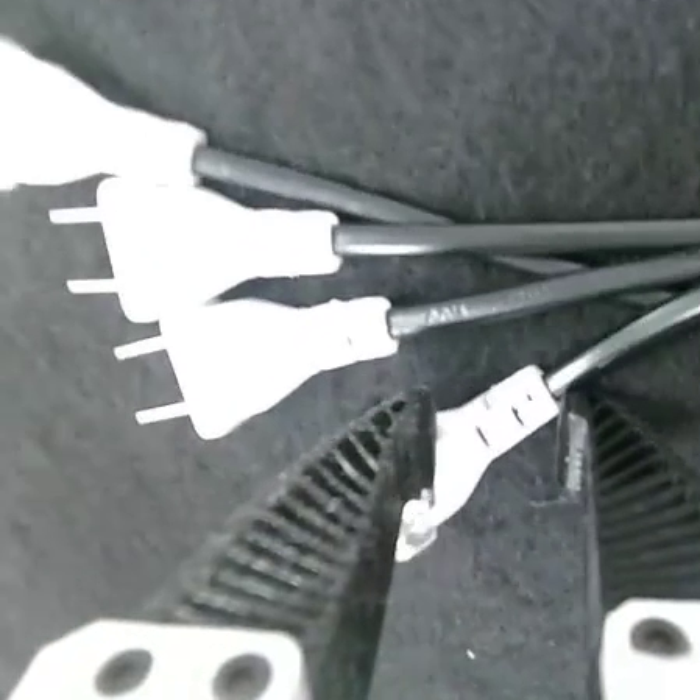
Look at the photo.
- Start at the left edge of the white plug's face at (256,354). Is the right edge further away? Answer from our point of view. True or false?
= False.
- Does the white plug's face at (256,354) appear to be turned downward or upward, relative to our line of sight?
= Down.
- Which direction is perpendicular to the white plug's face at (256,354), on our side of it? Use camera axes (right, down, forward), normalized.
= (-0.36, 0.26, -0.90)
